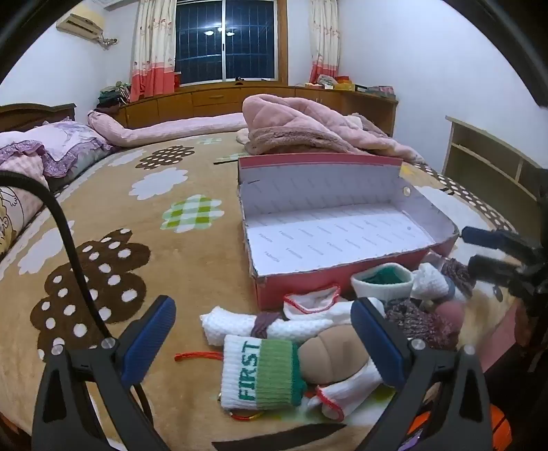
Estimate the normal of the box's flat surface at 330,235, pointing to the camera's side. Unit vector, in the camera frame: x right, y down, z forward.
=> (0.00, -0.81, -0.58)
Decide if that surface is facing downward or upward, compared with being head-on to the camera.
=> up
